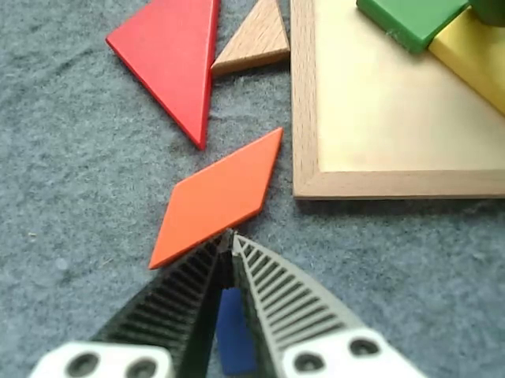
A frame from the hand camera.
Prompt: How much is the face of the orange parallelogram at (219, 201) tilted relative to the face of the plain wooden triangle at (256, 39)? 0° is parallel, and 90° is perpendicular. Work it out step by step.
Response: Normal (right, down, forward): x=-0.11, y=-0.22, z=-0.97
Other normal: x=-0.09, y=-0.22, z=-0.97
Result: 1°

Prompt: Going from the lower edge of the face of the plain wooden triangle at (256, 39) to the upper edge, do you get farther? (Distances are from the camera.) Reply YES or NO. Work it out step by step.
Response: Normal (right, down, forward): x=-0.09, y=-0.22, z=-0.97
Result: YES

